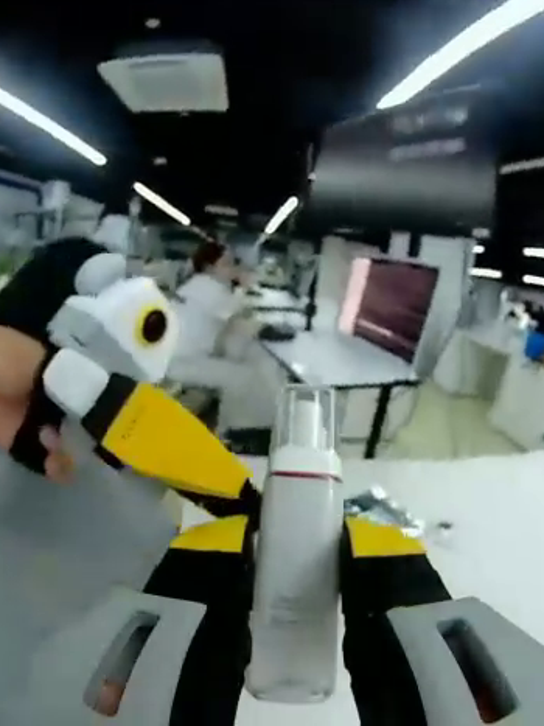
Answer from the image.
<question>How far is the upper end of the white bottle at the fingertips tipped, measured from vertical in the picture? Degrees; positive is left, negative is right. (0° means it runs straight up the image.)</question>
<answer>-4</answer>
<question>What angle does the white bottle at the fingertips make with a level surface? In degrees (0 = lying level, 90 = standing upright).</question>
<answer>37 deg.</answer>
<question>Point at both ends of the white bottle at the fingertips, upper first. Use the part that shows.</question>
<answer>309,387 and 289,702</answer>
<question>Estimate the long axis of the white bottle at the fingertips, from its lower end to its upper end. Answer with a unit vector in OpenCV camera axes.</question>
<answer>[0.11, -0.80, 0.59]</answer>
